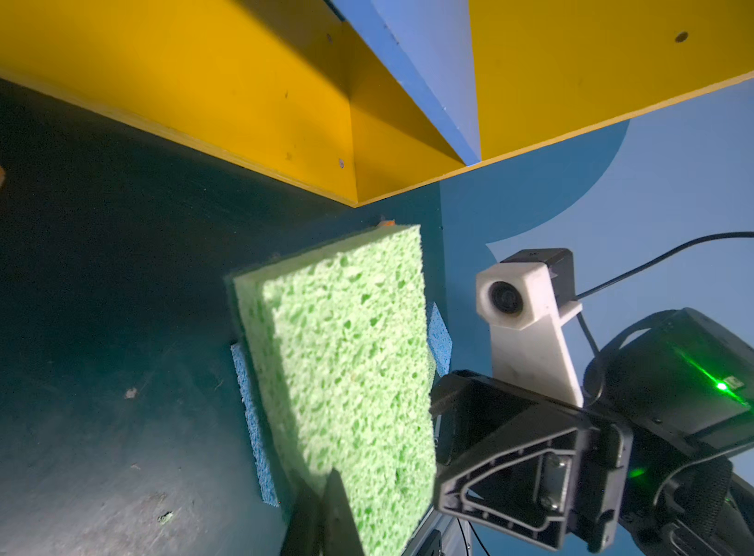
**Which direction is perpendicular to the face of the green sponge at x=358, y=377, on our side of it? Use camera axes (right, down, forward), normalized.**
(0.78, 0.03, -0.62)

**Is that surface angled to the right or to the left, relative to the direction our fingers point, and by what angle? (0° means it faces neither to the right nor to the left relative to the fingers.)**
right by 42°

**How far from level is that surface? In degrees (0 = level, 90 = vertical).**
13°

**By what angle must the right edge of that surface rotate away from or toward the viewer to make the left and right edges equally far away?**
turn it toward the viewer by 50°

